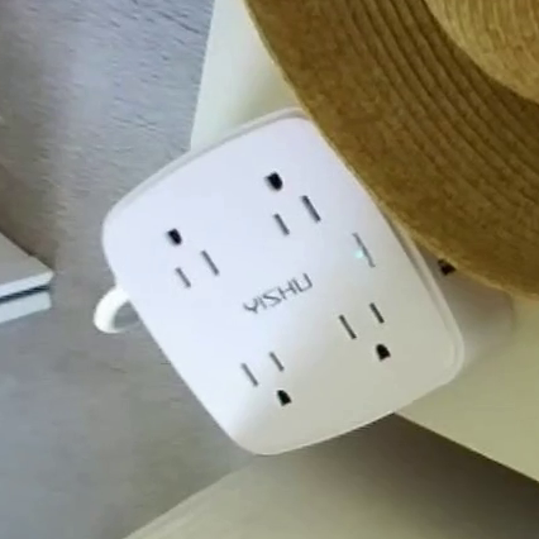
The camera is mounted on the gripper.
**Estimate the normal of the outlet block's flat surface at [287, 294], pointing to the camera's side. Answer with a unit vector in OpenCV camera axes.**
x=-0.56, y=0.29, z=-0.77

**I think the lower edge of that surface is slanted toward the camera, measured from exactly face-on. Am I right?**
no

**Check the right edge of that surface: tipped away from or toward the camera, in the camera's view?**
toward

